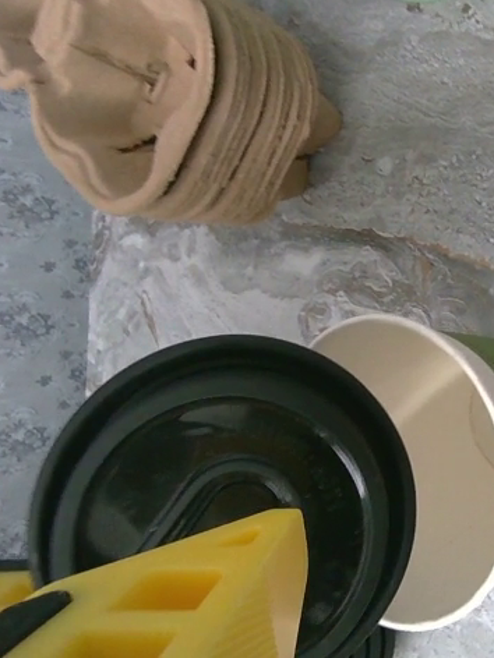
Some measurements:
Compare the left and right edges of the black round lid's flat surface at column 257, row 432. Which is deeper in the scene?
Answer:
The left edge.
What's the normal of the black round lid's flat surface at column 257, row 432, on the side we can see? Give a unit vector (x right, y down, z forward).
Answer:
(-0.25, -0.07, -0.97)
